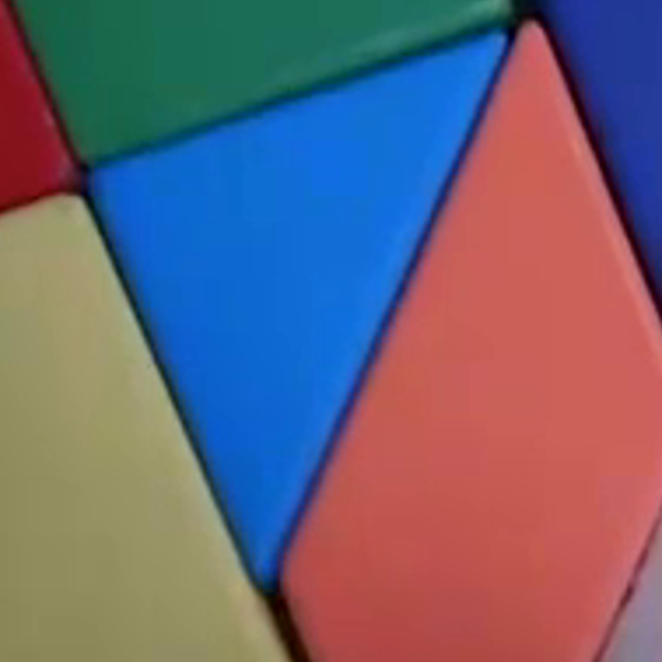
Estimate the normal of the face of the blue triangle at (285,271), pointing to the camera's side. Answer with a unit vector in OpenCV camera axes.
x=-0.26, y=-0.19, z=-0.95
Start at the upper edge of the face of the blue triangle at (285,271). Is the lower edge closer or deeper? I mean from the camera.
Closer
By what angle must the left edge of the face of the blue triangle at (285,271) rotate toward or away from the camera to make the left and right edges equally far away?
Turn it toward the camera by 17°
